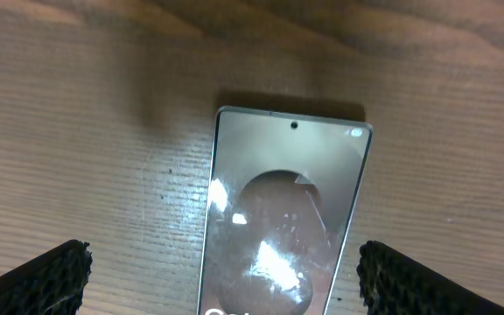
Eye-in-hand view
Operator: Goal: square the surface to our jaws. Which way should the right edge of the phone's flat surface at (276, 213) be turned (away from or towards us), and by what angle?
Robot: Turn it 2 degrees away from us.
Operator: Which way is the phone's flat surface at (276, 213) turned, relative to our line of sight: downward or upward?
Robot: Down.
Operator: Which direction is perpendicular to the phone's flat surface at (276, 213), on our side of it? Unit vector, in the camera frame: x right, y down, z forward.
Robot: [0.04, 0.32, -0.95]
